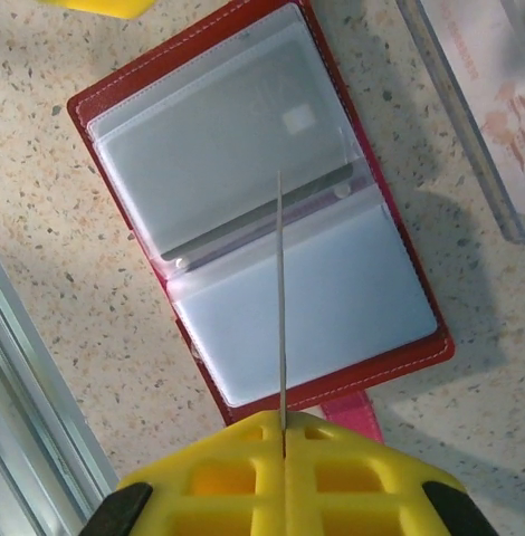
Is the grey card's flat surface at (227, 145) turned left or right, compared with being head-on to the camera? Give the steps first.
Normal (right, down, forward): x=-0.20, y=0.19, z=-0.96
Result: Left
